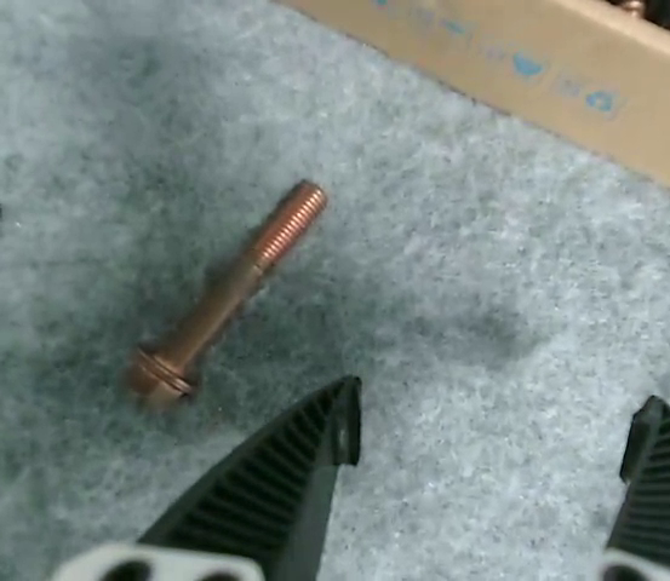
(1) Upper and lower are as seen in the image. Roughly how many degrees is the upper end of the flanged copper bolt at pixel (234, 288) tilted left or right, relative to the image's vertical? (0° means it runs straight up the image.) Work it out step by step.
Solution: Ends: upper (318, 186); lower (142, 401)
Result: 39° right
